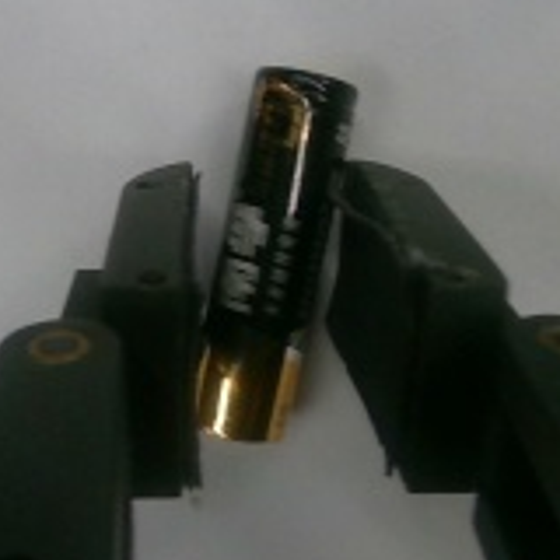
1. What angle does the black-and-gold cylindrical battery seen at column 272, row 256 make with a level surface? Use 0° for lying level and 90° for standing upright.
1 deg
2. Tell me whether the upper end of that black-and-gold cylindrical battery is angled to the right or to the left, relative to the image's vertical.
right
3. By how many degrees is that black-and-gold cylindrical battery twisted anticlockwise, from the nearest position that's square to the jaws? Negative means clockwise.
-11
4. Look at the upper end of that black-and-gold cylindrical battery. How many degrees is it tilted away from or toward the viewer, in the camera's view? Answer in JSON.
{"direction": "toward", "degrees": 5}
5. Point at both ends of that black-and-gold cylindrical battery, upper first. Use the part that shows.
column 311, row 72 and column 233, row 441
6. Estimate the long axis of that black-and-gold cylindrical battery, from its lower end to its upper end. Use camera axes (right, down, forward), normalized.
(0.21, -0.97, -0.10)
